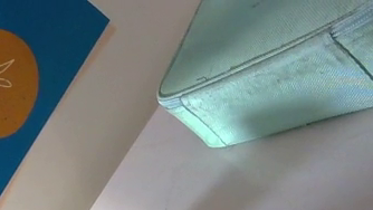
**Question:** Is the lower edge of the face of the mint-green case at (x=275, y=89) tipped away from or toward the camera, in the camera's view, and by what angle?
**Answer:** 49° away from the camera

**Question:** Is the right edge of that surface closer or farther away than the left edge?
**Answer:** closer

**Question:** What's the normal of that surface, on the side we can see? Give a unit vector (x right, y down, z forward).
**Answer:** x=-0.35, y=0.74, z=-0.57

